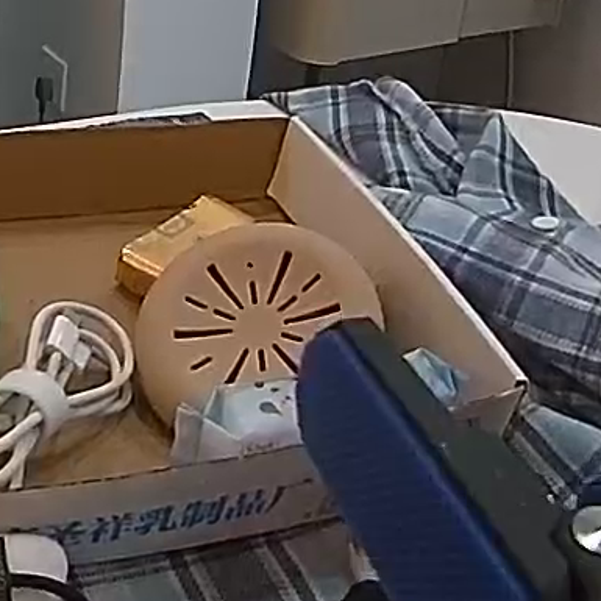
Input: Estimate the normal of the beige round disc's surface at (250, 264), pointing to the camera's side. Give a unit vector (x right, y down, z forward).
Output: x=0.04, y=-0.42, z=-0.91
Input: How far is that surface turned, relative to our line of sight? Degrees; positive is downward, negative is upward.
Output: -27
